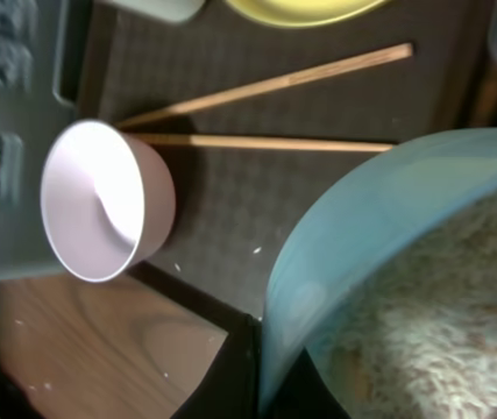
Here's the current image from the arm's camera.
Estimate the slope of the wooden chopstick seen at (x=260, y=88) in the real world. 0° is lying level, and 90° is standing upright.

0 degrees

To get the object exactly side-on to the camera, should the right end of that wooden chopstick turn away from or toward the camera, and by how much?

turn it away from the camera by 31 degrees

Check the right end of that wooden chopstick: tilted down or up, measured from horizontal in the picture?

up

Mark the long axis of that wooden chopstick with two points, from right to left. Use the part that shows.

(x=412, y=49) and (x=116, y=125)

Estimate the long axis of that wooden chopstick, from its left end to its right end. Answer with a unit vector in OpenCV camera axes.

(0.85, -0.07, -0.52)

